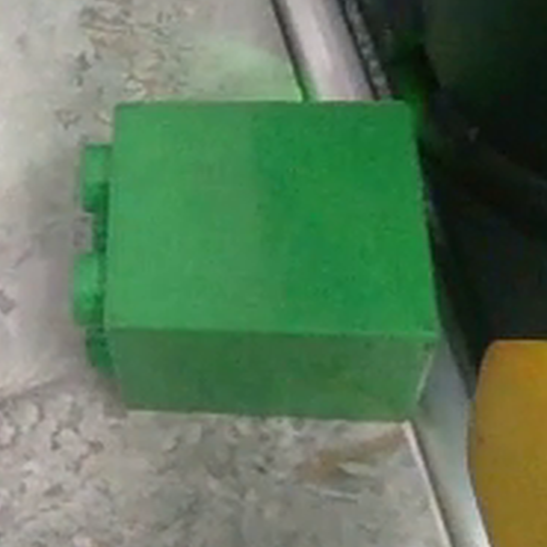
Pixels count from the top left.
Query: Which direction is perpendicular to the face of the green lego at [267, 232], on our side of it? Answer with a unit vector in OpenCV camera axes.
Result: x=0.06, y=-0.38, z=-0.92
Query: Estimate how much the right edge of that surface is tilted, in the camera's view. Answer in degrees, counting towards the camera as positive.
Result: -3
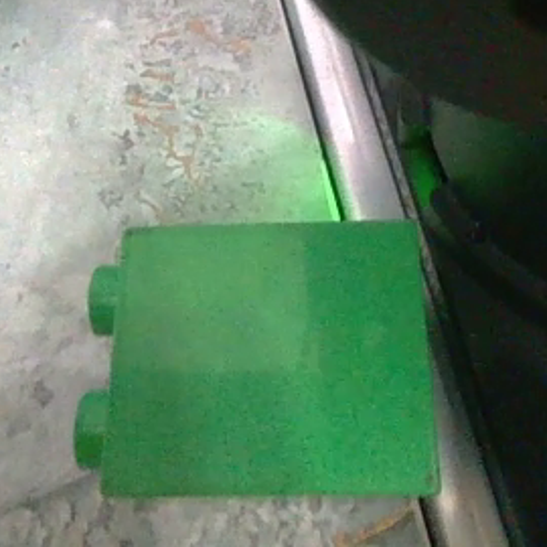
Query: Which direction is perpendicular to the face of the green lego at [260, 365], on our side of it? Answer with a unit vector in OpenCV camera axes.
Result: x=-0.04, y=-0.23, z=-0.97
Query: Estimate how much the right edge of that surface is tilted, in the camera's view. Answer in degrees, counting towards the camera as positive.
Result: 3
